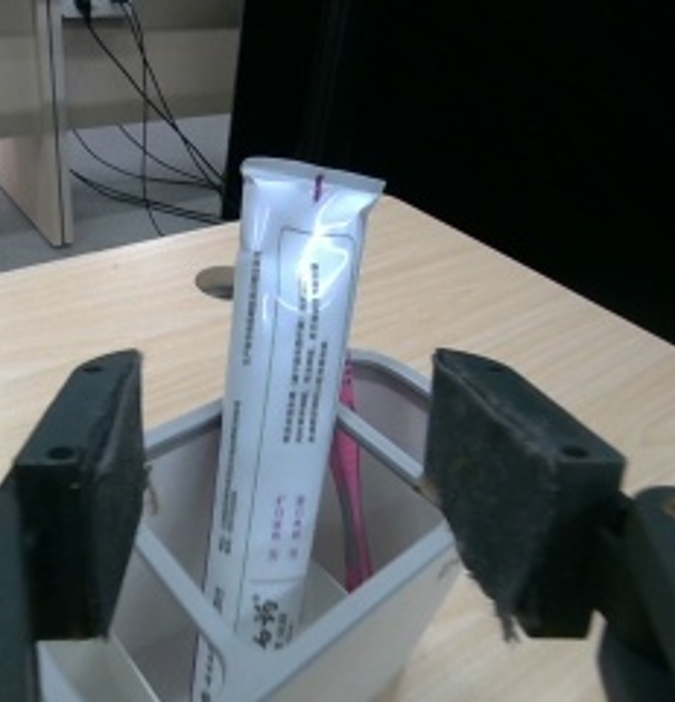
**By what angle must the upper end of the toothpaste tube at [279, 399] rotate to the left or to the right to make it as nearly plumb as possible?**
Turn it right by 4 degrees.

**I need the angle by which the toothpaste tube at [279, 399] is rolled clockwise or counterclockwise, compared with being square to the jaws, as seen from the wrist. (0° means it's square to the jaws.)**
CW by 6 degrees.

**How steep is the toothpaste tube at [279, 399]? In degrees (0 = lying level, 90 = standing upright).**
63 degrees.

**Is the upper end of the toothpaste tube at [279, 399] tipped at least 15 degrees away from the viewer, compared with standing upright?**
Yes.

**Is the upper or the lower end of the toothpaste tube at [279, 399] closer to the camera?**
Upper.

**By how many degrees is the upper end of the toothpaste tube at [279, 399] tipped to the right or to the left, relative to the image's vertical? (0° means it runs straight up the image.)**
Right by 7 degrees.

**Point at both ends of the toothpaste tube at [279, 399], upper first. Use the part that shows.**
[307, 163] and [250, 647]

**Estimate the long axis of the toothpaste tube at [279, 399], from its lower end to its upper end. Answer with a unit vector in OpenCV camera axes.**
(0.13, -0.98, -0.15)

